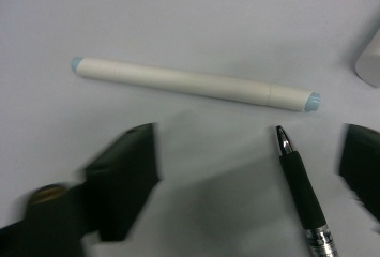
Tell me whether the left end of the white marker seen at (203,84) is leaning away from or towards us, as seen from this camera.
away from us
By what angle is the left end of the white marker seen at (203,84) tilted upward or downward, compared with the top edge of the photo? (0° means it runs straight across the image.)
9 degrees upward
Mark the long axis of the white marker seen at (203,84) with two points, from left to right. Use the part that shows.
(72,64) and (319,103)
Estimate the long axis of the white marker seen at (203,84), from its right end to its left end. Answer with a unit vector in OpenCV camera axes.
[-0.96, -0.17, 0.23]
